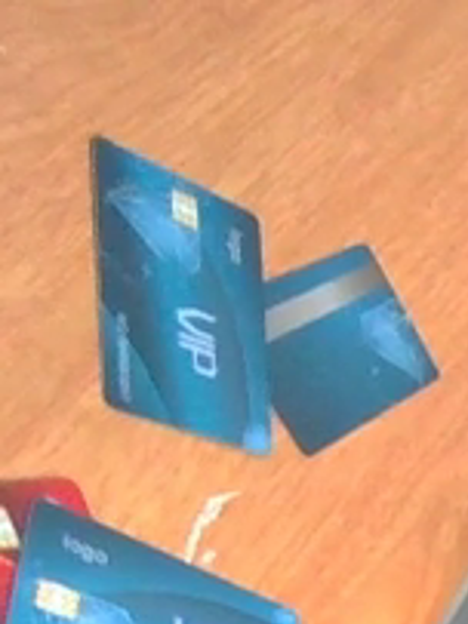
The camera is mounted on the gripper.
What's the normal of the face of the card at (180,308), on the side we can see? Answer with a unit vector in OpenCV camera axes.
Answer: (0.65, -0.32, -0.69)
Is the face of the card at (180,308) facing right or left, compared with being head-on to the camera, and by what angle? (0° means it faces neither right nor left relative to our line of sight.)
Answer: right by 41 deg
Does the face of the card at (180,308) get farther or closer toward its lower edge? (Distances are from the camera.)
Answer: closer
